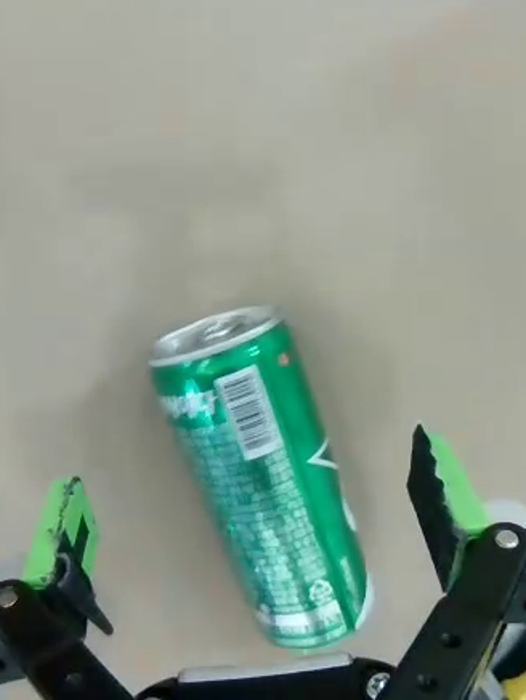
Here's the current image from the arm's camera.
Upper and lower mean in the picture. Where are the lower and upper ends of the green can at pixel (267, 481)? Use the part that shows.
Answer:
(325, 644) and (208, 317)
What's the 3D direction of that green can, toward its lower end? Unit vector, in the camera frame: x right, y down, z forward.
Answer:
(0.32, 0.92, 0.22)
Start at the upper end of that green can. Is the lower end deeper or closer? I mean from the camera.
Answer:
Deeper.
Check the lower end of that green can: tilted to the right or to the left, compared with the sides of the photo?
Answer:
To the right.
